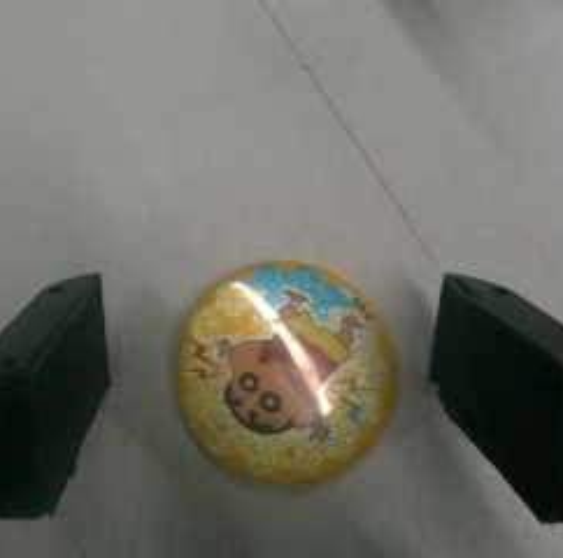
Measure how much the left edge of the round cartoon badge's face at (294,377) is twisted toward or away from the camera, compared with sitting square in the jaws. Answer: 0°
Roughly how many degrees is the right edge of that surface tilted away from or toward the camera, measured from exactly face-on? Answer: away by 8°
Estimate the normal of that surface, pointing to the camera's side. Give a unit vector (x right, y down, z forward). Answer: x=0.12, y=-0.20, z=-0.97
